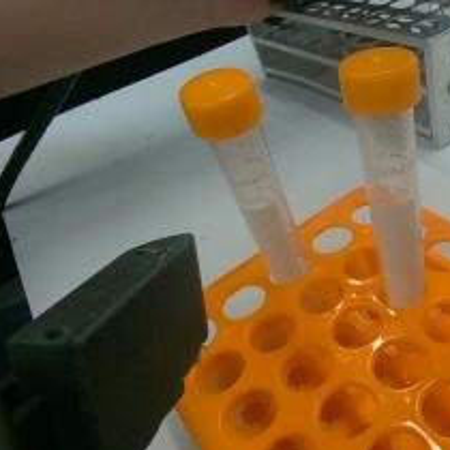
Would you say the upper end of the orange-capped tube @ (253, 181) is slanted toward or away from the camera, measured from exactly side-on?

Toward

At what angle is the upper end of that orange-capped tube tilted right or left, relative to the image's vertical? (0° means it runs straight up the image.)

22° left

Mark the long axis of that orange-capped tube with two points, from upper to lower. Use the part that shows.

(208, 71) and (294, 280)

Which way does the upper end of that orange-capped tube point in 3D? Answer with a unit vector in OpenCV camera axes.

x=-0.33, y=-0.67, z=-0.67

